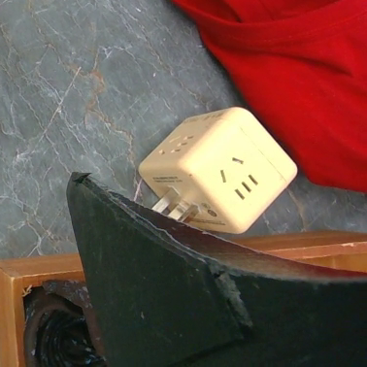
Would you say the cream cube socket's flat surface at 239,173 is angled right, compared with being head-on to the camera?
yep
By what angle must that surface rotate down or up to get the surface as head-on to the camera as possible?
turn it down by 4 degrees
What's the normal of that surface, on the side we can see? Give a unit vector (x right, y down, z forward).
[0.57, -0.03, -0.82]
